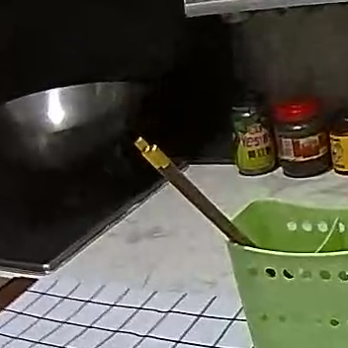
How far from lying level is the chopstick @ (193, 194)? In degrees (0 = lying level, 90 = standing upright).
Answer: 56 degrees
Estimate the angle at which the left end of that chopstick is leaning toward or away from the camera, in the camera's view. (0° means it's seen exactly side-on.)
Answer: Toward by 31 degrees
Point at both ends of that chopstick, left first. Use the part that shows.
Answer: (136, 137) and (252, 250)
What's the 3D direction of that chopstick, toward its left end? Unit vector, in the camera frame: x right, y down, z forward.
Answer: x=-0.64, y=-0.61, z=-0.47
